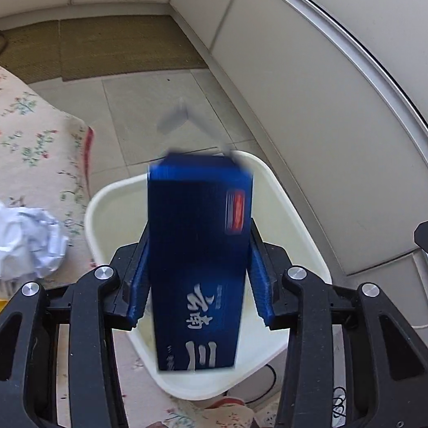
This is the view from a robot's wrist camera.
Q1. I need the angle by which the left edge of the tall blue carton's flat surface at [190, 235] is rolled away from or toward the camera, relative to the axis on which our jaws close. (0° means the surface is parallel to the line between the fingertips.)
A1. Toward by 5°.

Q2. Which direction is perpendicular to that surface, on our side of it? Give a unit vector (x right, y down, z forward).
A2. x=0.14, y=0.05, z=-0.99

